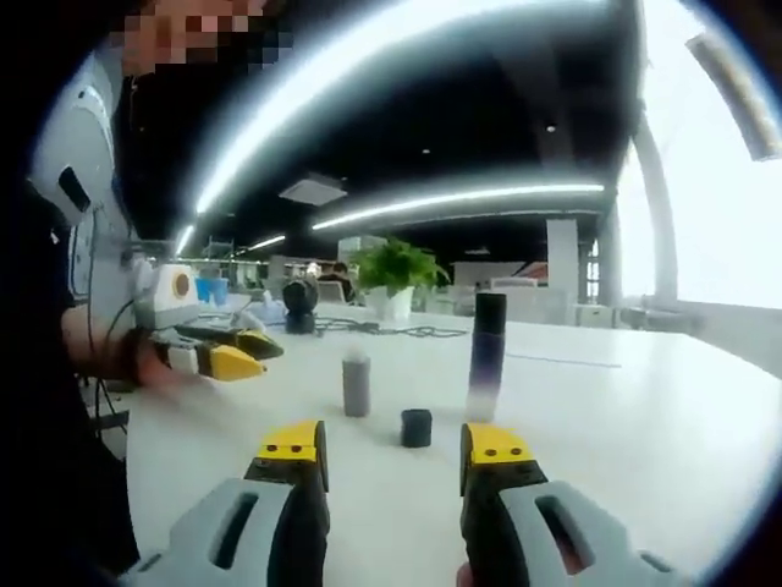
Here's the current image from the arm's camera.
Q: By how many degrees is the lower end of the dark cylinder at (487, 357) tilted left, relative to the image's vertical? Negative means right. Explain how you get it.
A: Ends: lower (479, 421); upper (491, 293)
Result: 5
